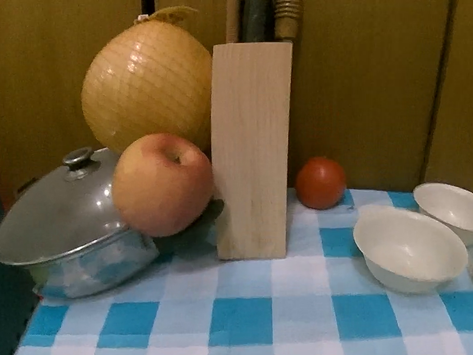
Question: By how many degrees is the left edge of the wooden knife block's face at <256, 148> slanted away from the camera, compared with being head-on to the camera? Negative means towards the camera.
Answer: 2

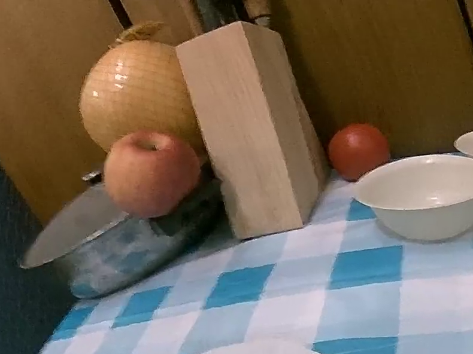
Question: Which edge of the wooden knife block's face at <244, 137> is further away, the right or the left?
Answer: left

